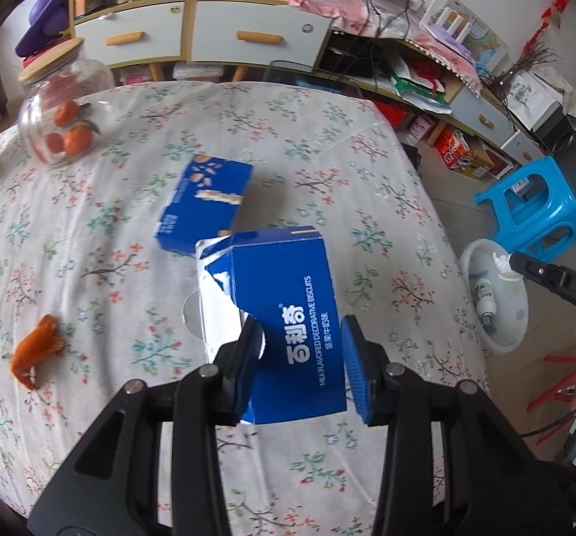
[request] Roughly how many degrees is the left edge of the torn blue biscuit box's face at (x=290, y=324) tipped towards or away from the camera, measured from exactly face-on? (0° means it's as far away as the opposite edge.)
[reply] towards by 4 degrees
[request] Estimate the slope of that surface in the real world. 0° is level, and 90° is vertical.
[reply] 14 degrees
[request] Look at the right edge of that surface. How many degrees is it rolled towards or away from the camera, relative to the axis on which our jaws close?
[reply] away by 6 degrees
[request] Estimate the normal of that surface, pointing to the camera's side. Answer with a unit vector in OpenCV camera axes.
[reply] x=0.07, y=-0.18, z=-0.98
